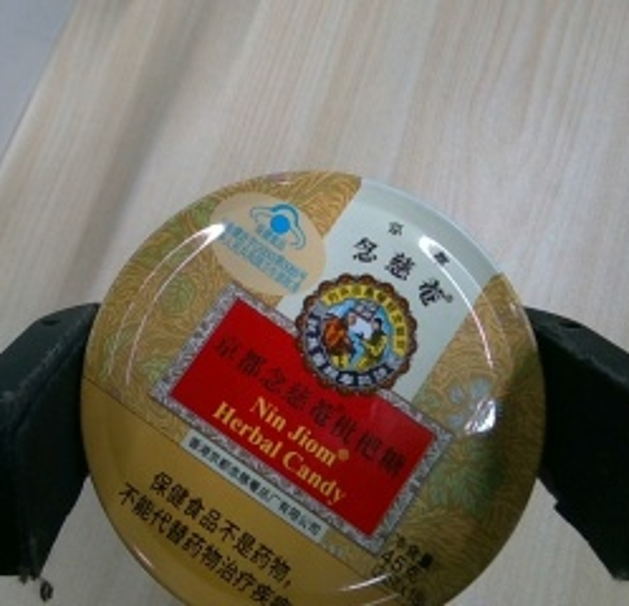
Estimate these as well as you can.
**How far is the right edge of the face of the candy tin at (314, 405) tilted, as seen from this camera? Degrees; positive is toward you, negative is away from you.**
-6

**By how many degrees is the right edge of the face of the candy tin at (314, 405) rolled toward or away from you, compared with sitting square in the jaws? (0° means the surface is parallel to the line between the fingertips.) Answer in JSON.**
{"direction": "none", "degrees": 0}

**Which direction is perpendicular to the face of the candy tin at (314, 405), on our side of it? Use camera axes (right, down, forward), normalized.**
(0.11, -0.09, -0.99)

